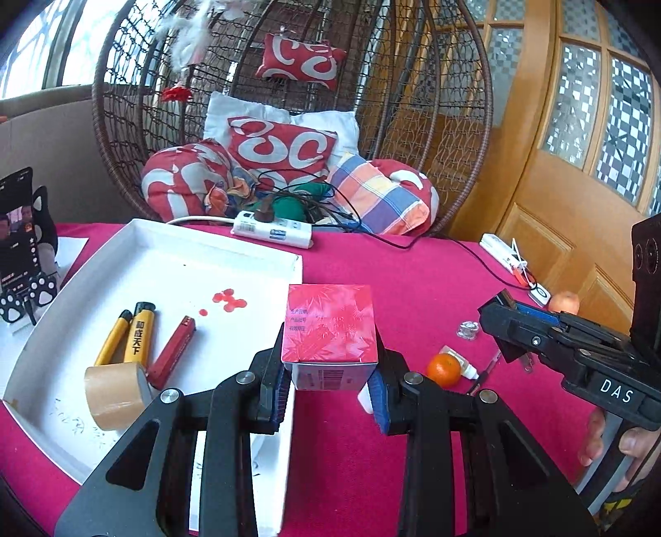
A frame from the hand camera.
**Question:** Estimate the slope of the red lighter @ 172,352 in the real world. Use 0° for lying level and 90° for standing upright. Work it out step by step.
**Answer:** Ends: upper 193,319; lower 152,386
Axis, lower to upper (right, down, forward): x=0.12, y=-0.56, z=0.82
Up: x=0.26, y=-0.77, z=-0.58
Result: 1 deg

